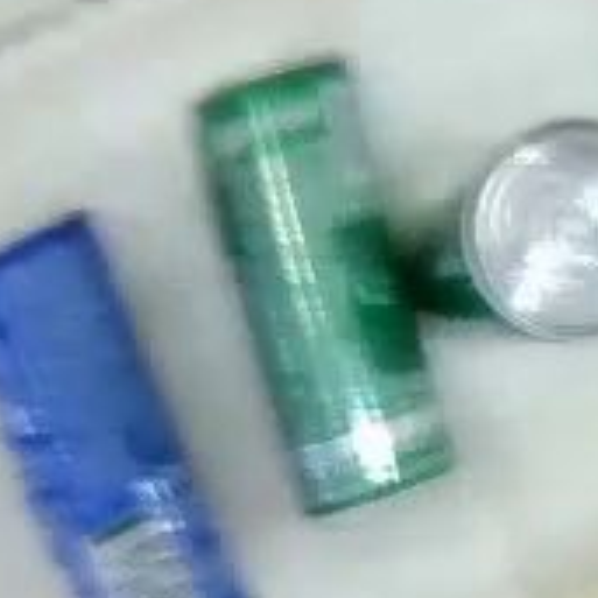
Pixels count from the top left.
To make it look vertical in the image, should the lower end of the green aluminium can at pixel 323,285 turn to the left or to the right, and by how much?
turn it 14° left

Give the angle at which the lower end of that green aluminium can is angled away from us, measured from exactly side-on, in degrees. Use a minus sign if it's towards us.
-3

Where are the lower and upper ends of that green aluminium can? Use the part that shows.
380,497 and 276,69

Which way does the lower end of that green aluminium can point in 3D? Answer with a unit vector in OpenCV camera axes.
(0.26, 0.97, -0.04)

